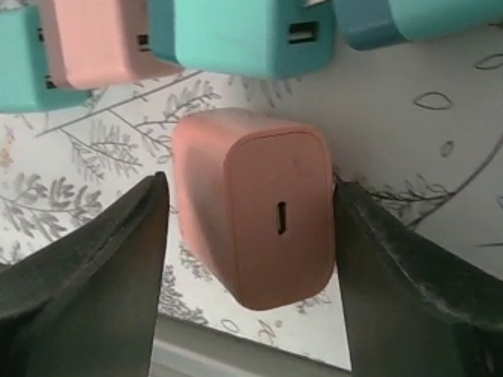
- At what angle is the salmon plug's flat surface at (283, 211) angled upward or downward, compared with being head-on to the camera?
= down by 14 degrees
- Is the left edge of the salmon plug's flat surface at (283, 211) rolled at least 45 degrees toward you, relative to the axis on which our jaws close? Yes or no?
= no
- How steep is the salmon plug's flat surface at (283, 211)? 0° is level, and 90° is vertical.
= 64 degrees
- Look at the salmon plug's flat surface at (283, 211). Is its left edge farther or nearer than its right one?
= nearer
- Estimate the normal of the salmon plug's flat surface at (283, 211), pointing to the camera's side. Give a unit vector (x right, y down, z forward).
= (0.33, 0.19, -0.92)
